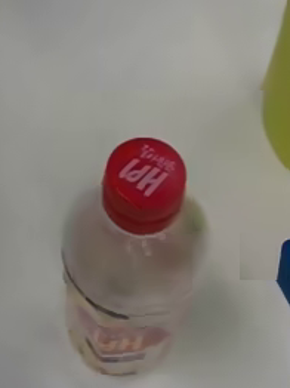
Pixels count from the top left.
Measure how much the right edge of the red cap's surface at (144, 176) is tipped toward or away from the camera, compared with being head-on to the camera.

5° away

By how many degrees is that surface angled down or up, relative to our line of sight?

26° up

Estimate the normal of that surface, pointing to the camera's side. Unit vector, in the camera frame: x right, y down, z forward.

[0.08, -0.41, -0.91]

